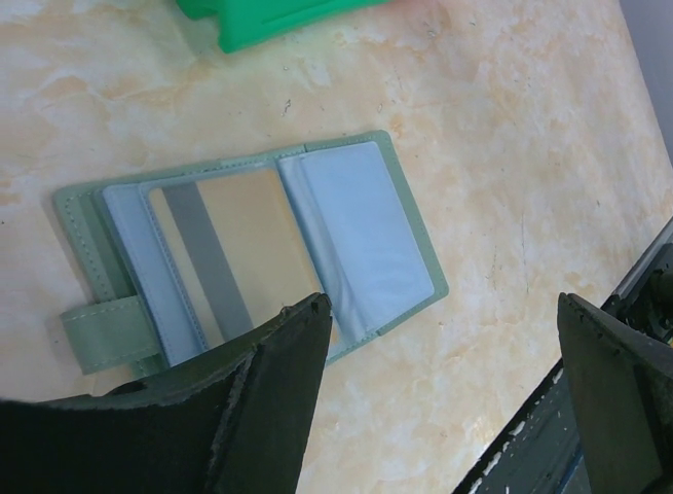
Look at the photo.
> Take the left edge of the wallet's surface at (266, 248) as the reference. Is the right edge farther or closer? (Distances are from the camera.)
farther
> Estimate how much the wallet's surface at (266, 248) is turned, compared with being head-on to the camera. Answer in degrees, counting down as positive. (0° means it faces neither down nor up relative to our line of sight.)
-12
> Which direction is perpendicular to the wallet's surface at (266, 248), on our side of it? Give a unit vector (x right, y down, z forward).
[0.54, -0.20, -0.82]
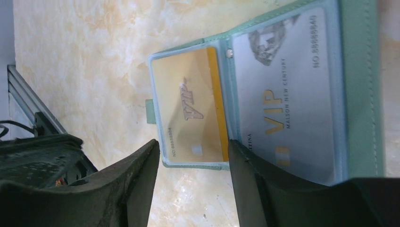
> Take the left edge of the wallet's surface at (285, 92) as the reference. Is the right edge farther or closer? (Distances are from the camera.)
closer
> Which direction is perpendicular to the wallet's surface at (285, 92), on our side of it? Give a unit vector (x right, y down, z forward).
[-0.63, 0.14, -0.76]
